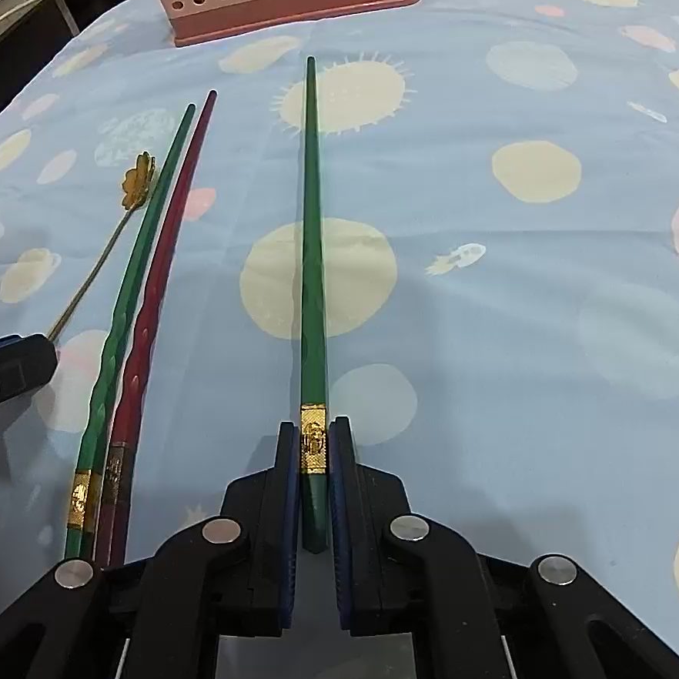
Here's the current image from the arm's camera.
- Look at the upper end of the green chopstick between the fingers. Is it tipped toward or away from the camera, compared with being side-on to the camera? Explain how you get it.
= Ends: upper <310, 57>; lower <315, 552>
Axis, lower to upper (right, down, forward): [-0.04, -0.85, 0.53]
Result: away from the camera
